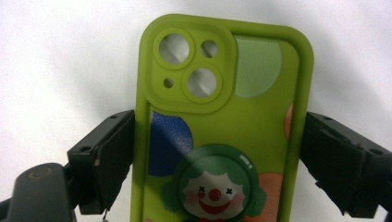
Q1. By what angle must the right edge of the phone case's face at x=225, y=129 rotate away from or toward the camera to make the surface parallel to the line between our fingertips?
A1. Turn it 2 degrees toward the camera.

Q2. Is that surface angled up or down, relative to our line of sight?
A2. Down.

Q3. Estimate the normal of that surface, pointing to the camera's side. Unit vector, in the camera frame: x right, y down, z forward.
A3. x=0.04, y=0.14, z=-0.99

